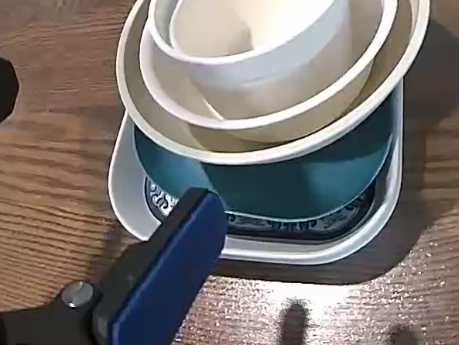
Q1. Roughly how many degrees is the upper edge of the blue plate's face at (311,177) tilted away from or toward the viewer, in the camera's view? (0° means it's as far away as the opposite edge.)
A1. away by 17°

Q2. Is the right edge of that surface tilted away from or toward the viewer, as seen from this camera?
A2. toward

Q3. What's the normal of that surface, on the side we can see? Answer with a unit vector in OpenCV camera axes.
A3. (-0.37, -0.30, -0.88)

